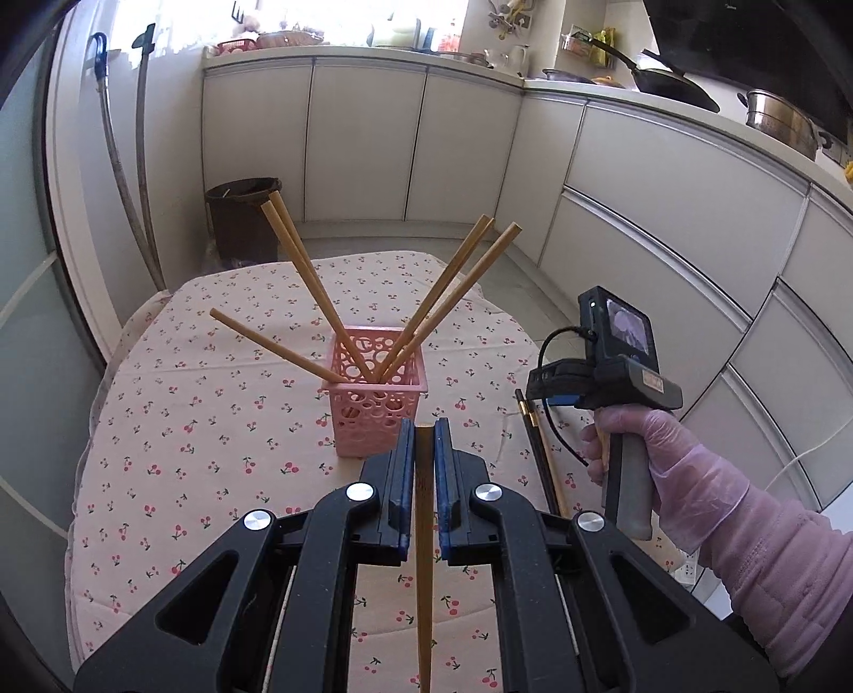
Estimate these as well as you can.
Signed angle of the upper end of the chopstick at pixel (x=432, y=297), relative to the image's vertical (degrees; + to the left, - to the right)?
-35
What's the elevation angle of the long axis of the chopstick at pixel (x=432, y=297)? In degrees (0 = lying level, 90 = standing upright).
56°.
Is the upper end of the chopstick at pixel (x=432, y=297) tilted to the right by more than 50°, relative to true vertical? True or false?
False.
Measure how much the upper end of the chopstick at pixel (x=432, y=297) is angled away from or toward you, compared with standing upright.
Away from me by 25°.
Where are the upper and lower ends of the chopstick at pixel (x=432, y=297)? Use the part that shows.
(x=490, y=216) and (x=375, y=380)
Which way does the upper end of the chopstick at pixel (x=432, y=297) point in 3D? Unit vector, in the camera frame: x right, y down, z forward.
x=0.57, y=-0.79, z=-0.25
